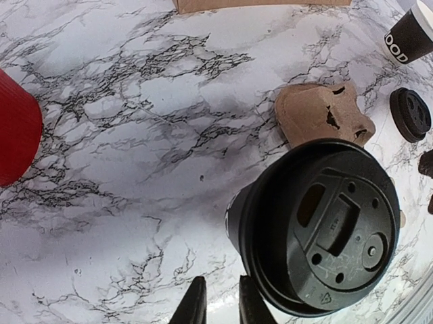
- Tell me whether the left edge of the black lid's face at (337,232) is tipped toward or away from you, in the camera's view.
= Toward me
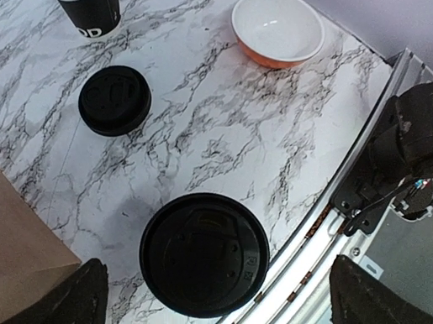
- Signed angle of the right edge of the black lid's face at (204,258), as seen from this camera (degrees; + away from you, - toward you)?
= 0
